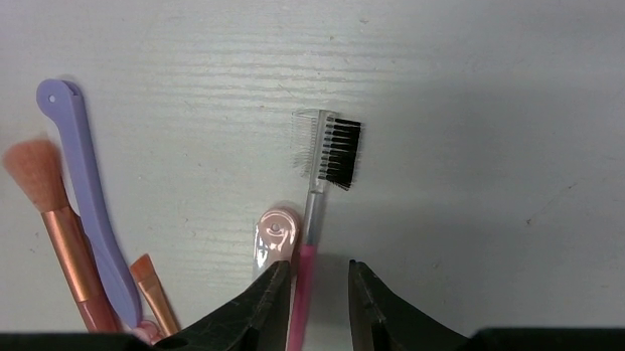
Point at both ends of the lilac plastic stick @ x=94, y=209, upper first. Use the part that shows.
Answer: x=57, y=79 and x=129, y=328
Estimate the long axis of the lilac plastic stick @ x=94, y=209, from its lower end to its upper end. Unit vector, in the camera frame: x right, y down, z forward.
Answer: x=-0.17, y=-0.98, z=-0.11
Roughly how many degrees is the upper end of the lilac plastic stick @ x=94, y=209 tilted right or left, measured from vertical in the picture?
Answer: 16° left.
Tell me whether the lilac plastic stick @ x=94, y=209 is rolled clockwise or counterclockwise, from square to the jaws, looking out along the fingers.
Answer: Counterclockwise.
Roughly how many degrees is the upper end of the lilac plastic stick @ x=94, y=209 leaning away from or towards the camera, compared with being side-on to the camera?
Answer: 6° towards the camera.
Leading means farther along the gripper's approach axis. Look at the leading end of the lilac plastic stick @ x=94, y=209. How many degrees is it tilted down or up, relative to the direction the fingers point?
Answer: 54° up.
